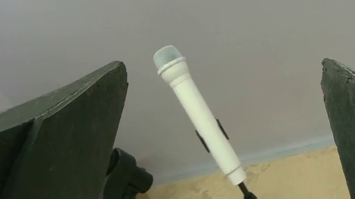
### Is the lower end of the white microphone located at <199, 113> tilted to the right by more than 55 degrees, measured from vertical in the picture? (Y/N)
N

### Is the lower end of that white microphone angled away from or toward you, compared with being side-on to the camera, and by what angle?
0 degrees

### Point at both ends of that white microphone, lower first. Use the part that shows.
<240, 183> and <161, 48>

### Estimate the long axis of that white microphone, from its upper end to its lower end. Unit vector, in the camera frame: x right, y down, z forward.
[0.51, 0.86, -0.07]

